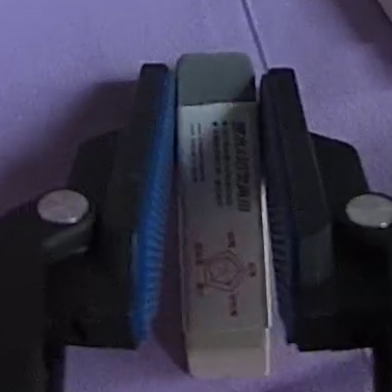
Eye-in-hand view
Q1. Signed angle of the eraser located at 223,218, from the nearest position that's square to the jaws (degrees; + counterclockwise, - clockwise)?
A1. 3

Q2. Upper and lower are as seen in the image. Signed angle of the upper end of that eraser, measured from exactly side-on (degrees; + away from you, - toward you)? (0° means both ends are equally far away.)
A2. -9

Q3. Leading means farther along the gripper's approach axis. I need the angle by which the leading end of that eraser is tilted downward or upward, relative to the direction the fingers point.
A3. 56° up.

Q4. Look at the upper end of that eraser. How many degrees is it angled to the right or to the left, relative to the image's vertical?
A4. 3° left.

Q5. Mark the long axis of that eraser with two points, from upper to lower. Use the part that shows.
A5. 216,53 and 230,380

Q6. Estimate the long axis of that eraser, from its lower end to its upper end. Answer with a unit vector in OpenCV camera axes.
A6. [-0.04, -0.99, -0.10]

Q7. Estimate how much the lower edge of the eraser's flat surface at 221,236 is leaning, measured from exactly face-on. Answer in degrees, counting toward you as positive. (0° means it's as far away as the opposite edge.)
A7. -10

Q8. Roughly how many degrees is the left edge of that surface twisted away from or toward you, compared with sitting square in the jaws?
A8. 3° toward.

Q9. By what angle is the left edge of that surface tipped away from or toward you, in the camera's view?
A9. 4° toward.

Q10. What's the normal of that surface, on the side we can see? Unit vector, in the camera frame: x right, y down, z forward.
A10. [0.02, 0.11, -0.99]

